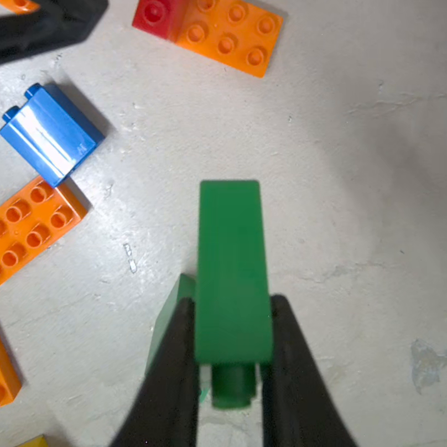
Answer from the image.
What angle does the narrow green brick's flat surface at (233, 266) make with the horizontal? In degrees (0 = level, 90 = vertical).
48°

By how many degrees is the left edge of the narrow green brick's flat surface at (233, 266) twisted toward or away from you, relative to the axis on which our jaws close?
Toward by 1°

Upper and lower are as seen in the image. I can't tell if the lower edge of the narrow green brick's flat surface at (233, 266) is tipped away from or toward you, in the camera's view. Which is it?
Toward

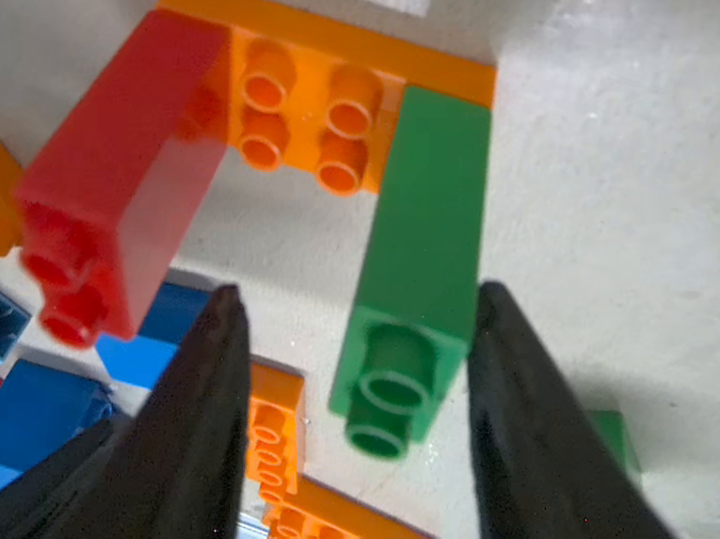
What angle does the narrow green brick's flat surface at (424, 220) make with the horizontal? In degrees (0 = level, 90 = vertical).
86°

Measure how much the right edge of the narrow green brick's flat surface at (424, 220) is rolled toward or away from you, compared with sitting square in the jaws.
Away by 4°

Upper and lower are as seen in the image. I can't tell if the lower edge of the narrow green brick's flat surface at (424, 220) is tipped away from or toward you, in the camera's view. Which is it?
Toward

